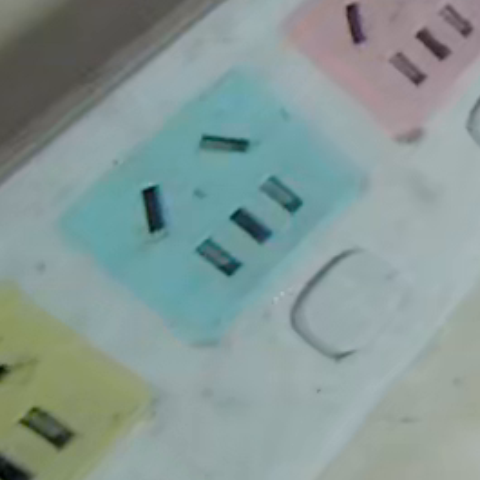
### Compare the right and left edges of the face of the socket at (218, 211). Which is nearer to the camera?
Left.

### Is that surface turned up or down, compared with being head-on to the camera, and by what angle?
6° up.

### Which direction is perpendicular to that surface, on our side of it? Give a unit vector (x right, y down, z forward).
x=0.34, y=-0.08, z=-0.94

